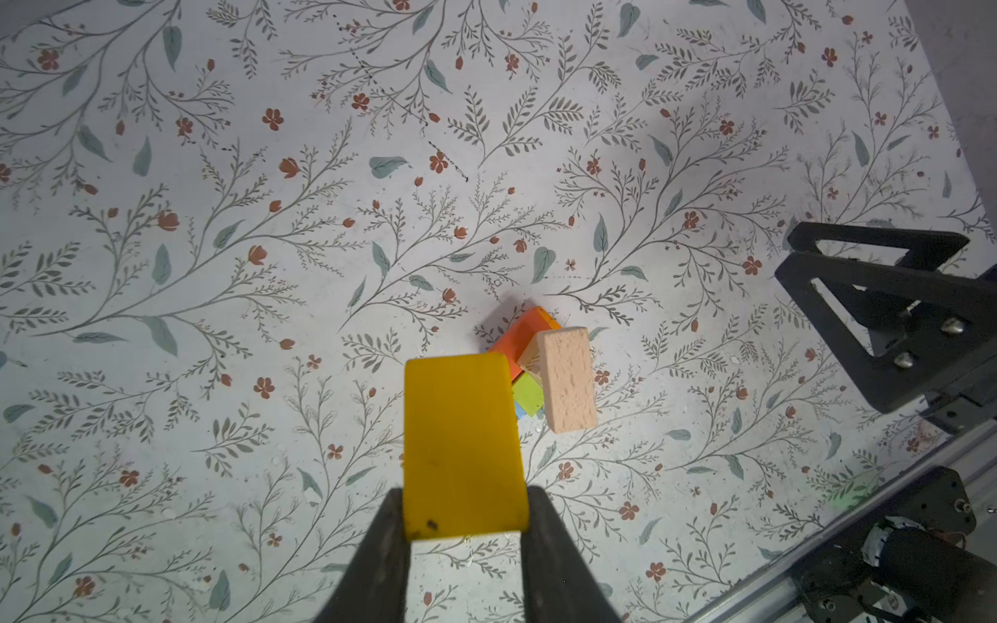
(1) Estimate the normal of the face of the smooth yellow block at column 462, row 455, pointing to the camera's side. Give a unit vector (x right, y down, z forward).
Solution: [0.03, -0.49, -0.87]
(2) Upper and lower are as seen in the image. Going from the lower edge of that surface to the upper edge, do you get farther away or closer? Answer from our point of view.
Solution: Farther away
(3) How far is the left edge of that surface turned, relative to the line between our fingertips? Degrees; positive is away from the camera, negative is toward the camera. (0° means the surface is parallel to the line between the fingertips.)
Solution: 3
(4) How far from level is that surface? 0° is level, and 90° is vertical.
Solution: 32 degrees
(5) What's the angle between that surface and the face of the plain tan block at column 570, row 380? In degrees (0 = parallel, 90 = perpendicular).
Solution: 32 degrees
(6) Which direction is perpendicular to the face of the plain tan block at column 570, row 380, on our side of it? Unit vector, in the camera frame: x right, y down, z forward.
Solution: [0.20, 0.02, -0.98]
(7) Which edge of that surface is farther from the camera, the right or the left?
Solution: Right
